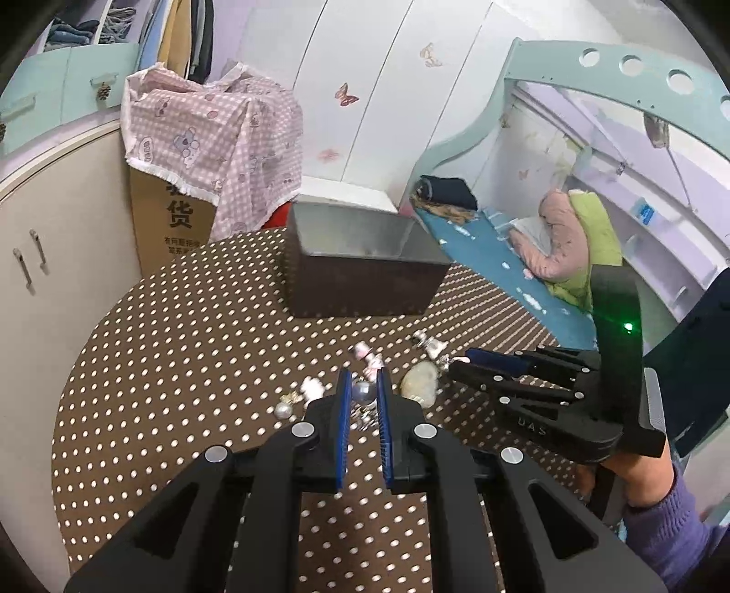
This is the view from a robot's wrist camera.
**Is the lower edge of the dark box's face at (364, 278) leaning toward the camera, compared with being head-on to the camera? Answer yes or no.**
no

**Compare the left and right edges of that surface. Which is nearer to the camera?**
left

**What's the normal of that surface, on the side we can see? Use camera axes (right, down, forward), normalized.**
[0.30, 0.69, -0.66]

